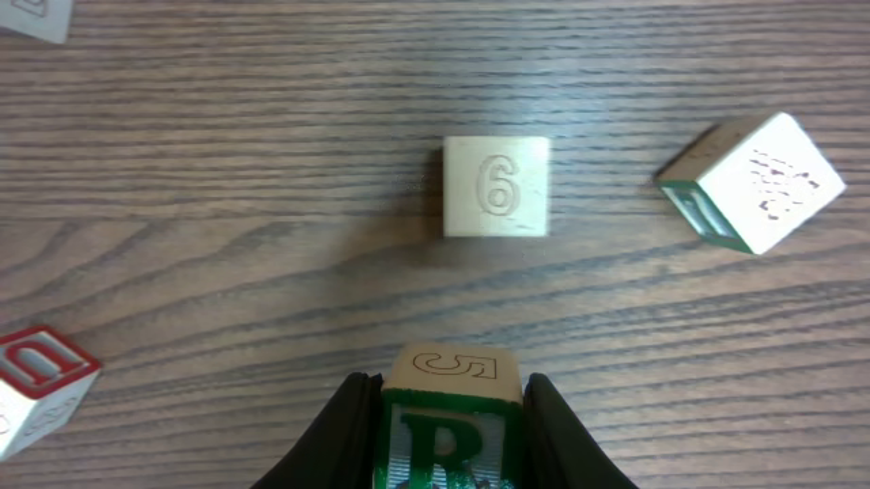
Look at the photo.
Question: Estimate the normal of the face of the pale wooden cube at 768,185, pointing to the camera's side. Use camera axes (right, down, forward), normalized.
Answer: (-0.04, 0.21, -0.98)

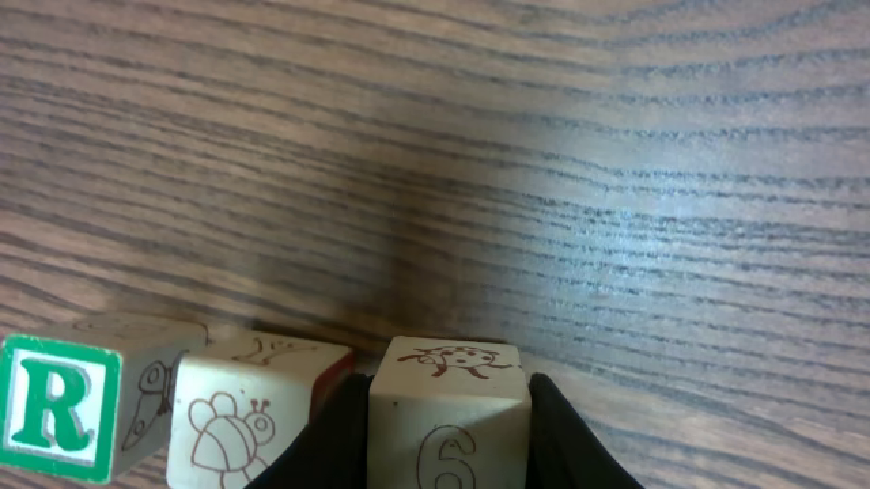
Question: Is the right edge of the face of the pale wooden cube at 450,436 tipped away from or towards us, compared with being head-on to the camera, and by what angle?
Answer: Towards by 1 degree.

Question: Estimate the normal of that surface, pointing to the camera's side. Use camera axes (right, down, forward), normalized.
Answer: (-0.04, 0.07, -1.00)

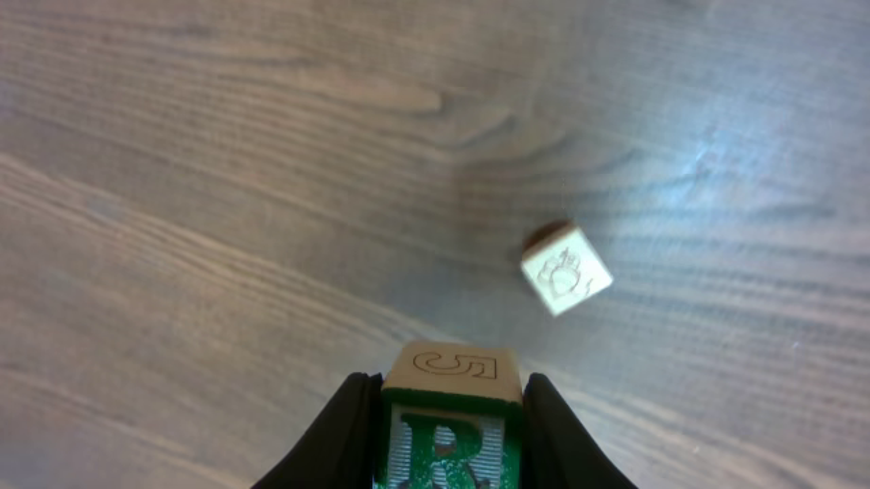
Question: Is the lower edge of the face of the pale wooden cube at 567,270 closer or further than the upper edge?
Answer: Further.

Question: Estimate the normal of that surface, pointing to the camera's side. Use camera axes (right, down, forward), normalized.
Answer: (-0.24, 0.17, -0.96)

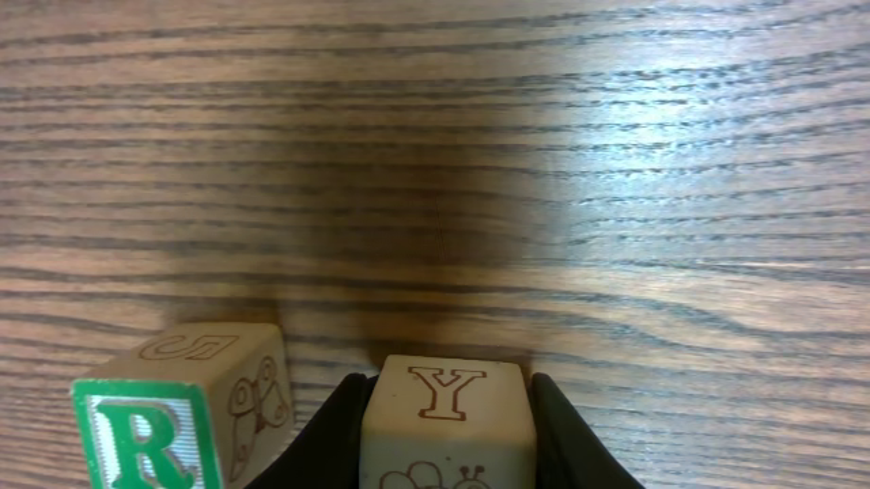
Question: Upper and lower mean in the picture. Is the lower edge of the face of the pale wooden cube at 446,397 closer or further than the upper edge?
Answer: Closer.

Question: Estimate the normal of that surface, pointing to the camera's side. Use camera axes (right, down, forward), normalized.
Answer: (0.04, -0.97, -0.24)

